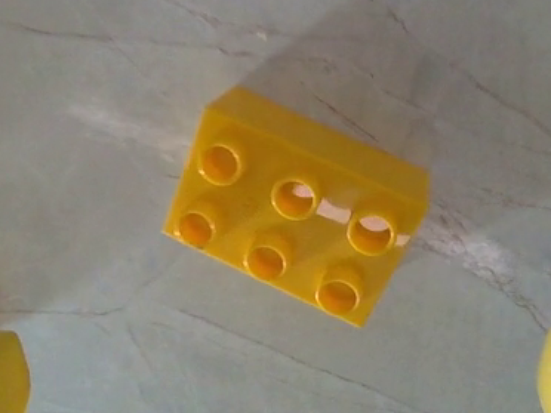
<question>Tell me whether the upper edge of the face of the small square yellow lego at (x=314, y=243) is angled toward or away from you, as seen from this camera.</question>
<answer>Toward.</answer>
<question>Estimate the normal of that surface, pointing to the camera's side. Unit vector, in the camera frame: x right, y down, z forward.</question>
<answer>x=-0.25, y=0.43, z=-0.87</answer>
